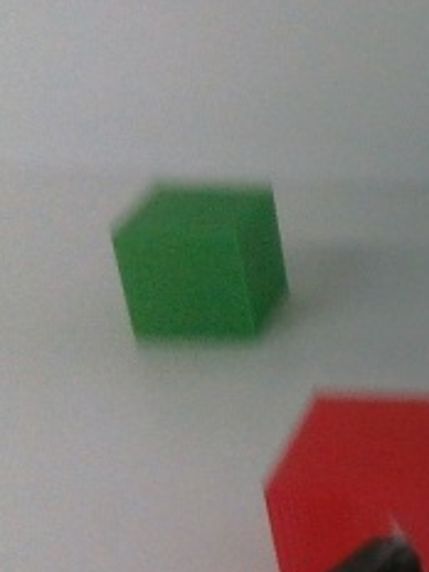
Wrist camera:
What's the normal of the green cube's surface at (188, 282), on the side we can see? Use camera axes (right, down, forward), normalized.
x=-0.28, y=0.56, z=-0.78
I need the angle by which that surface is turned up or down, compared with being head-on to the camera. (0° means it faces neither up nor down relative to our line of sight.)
36 deg down
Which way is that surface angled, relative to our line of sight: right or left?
left
